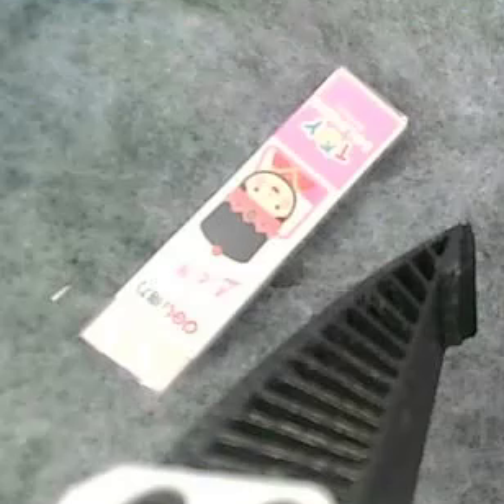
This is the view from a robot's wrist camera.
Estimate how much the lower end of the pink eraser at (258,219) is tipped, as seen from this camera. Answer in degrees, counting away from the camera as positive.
3
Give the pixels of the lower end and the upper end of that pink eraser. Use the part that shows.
(123,369) and (375,91)
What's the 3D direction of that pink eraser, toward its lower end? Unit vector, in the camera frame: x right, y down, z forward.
(-0.64, 0.76, 0.08)
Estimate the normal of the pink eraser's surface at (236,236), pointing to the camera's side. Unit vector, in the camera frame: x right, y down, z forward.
(-0.11, 0.01, -0.99)
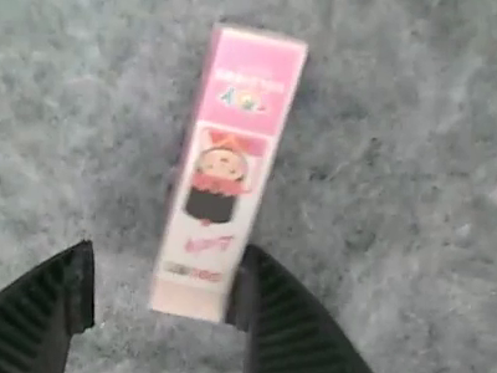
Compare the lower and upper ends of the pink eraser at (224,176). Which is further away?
lower
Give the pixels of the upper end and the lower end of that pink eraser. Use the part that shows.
(266,31) and (182,318)
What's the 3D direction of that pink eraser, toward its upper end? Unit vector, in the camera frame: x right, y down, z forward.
(0.28, -0.89, -0.36)
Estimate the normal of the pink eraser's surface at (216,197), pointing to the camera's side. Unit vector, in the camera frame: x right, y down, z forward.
(0.08, 0.40, -0.91)
